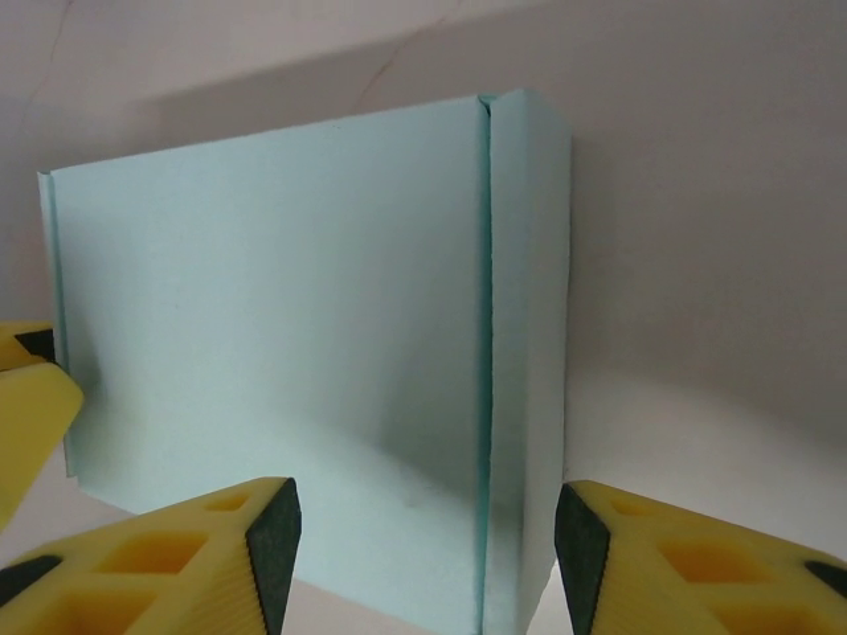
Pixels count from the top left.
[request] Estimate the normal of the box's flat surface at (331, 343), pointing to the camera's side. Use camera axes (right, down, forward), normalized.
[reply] (-0.49, 0.13, -0.86)
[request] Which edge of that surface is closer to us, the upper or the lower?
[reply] the upper edge
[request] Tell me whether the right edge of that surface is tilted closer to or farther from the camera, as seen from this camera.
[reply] closer to the camera
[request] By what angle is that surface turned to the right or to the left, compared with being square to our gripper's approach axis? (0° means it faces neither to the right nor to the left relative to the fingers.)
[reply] to the left by 30 degrees
